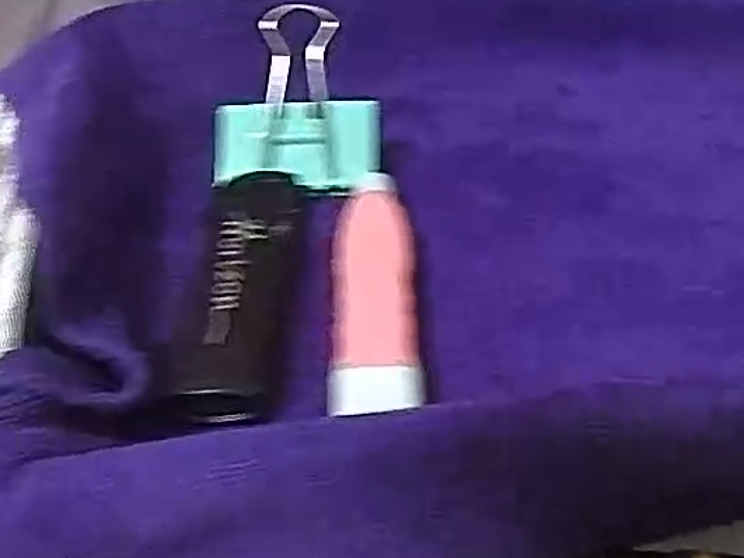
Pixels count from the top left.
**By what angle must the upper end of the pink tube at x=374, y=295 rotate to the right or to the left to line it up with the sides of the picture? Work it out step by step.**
Ends: upper x=373, y=175; lower x=375, y=414
Result: 0 deg

